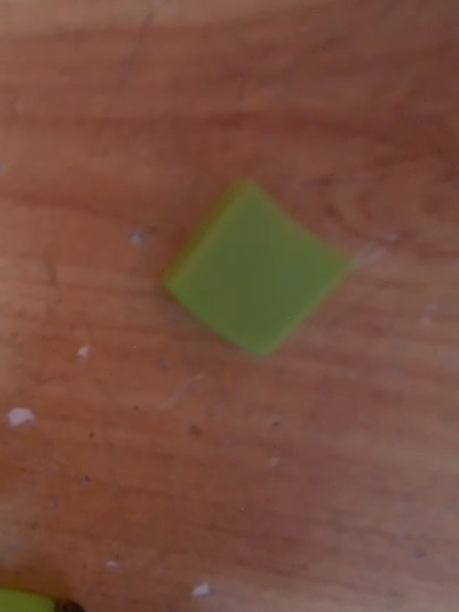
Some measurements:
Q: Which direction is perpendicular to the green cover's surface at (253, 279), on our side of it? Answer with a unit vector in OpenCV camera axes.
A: x=0.30, y=0.22, z=-0.93
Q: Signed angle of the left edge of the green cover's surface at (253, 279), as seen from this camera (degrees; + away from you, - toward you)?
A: -20
